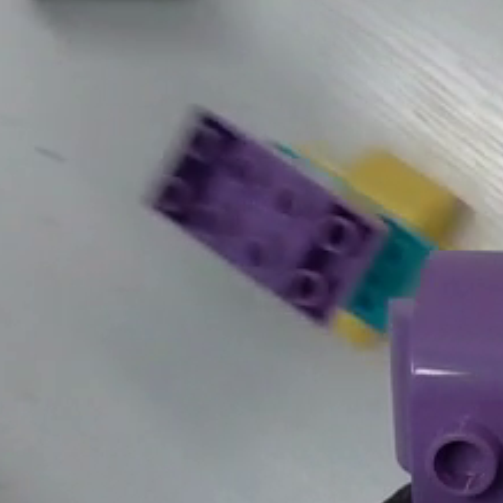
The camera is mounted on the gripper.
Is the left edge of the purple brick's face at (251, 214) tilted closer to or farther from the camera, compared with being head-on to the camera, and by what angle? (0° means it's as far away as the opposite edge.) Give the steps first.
Normal (right, down, forward): x=-0.48, y=-0.13, z=-0.87
Result: 29 deg farther

